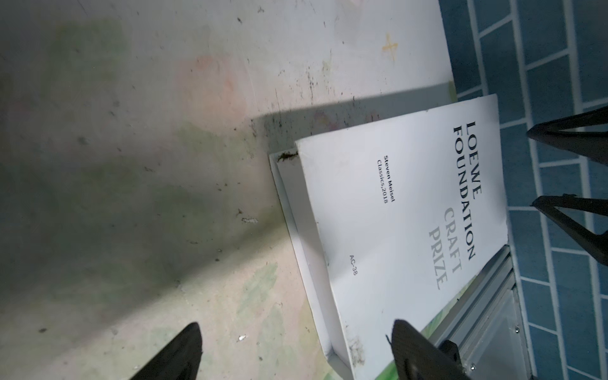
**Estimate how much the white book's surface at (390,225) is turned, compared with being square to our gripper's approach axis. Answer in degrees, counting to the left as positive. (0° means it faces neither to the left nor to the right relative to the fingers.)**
-30

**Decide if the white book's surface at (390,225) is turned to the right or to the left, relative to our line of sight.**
Right

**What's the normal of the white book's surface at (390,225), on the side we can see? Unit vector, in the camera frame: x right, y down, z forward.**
[0.51, -0.04, -0.86]

